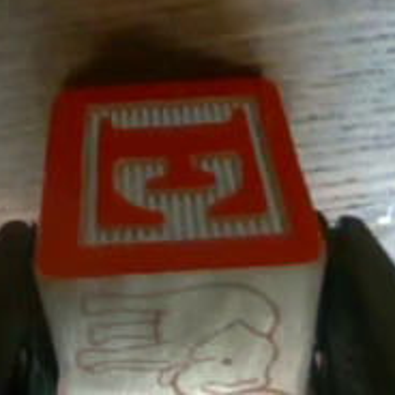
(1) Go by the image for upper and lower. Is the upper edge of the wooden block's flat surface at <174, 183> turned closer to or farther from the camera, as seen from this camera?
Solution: Farther from the camera.
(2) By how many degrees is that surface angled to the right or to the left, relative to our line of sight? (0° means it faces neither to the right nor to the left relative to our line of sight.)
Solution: To the left by 1 deg.
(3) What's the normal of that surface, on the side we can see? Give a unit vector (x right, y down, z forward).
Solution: x=0.00, y=-0.61, z=-0.79
